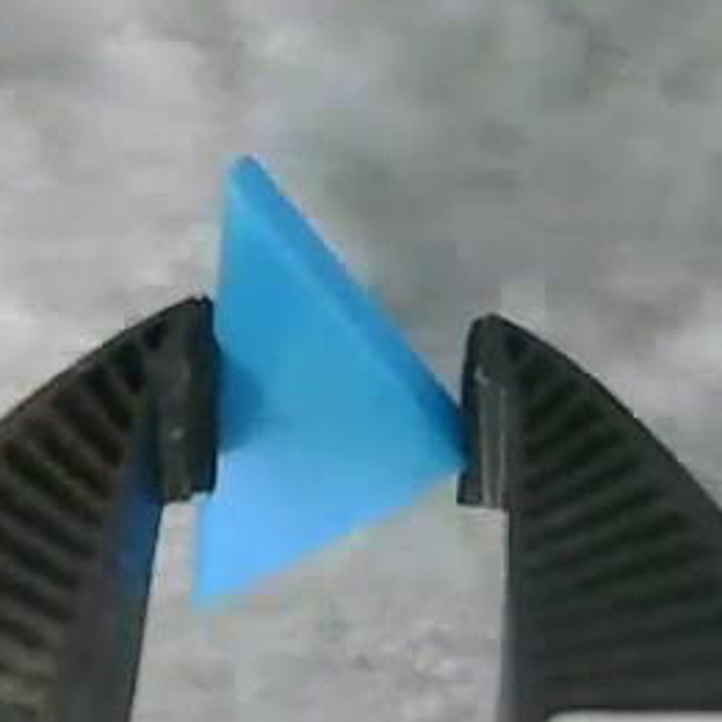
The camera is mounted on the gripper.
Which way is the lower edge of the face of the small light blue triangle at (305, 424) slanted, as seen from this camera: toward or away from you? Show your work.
Normal (right, down, forward): (-0.22, 0.51, -0.83)
Result: away
